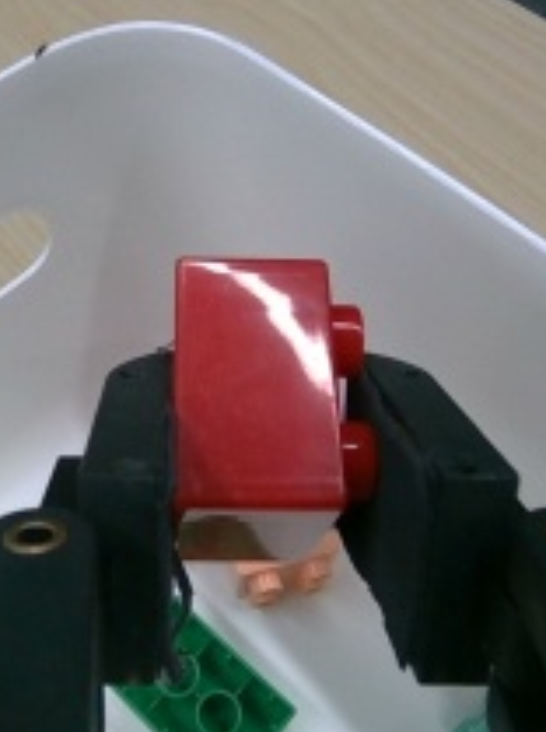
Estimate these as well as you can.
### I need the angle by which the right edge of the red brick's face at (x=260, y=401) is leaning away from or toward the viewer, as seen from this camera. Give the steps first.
Normal (right, down, forward): x=0.09, y=-0.42, z=-0.90
Result: Away from the viewer by 5 degrees

